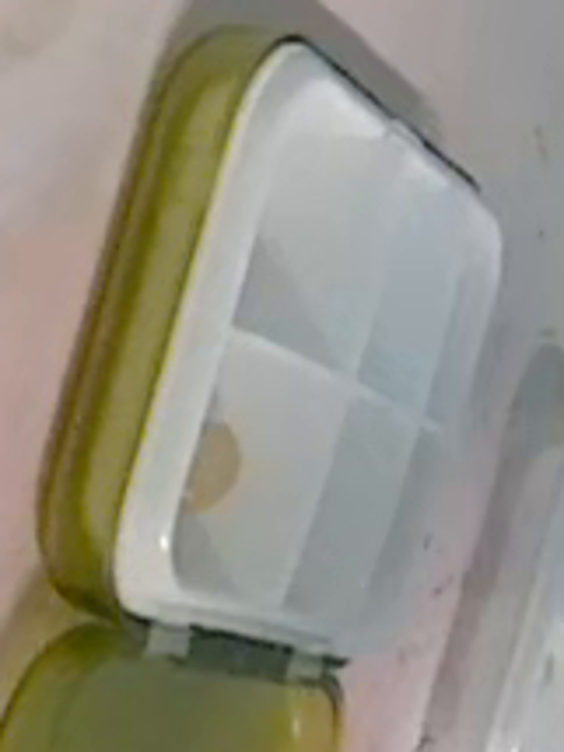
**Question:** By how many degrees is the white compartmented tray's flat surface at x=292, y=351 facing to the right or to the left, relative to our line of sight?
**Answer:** to the right by 57 degrees

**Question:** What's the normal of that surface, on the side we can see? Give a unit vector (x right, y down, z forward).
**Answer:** x=0.82, y=0.22, z=-0.54

